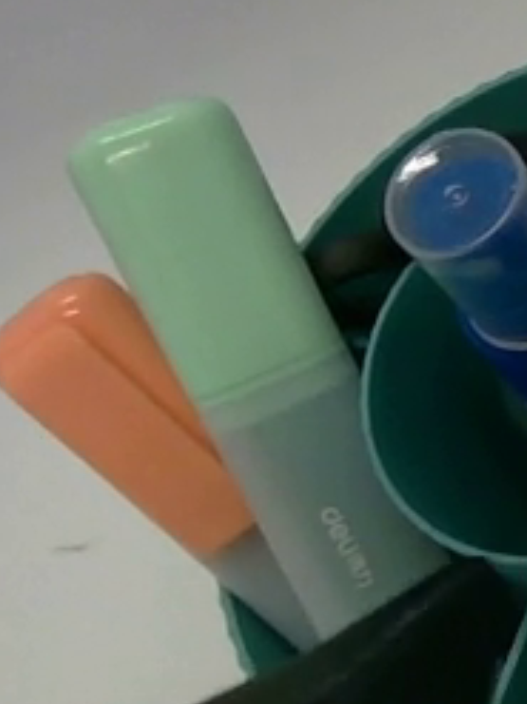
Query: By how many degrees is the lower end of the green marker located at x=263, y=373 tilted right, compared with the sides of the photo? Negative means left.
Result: 26
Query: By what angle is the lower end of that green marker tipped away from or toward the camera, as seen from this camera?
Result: away by 3°
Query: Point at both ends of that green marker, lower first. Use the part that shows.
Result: x=377, y=611 and x=138, y=112
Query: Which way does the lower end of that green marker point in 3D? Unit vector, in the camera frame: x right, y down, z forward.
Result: x=0.40, y=0.92, z=0.03
